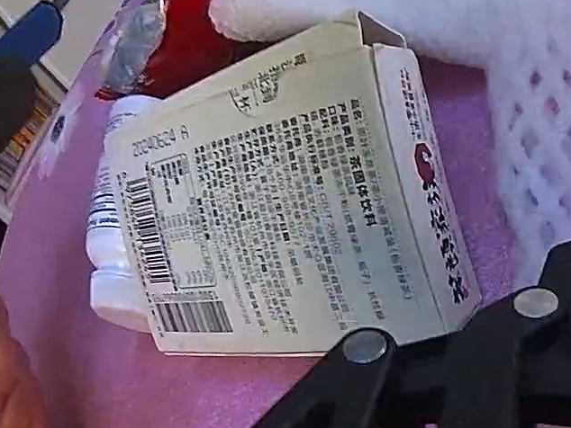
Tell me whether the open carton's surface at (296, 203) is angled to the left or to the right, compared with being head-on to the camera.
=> Left
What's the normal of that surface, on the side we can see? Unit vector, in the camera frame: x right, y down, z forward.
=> x=-0.61, y=0.19, z=-0.77
